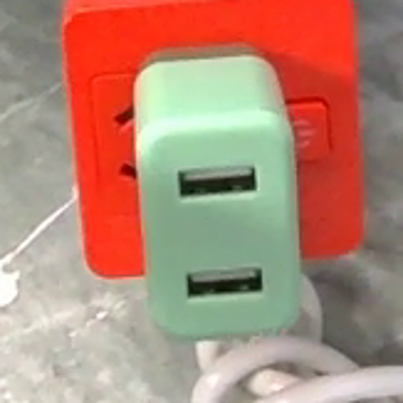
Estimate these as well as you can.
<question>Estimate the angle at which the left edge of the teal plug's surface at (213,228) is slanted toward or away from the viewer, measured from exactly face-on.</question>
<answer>away by 2 deg</answer>
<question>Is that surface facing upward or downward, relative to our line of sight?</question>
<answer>down</answer>
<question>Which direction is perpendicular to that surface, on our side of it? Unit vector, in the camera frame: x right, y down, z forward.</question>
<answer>[-0.05, 0.37, -0.93]</answer>
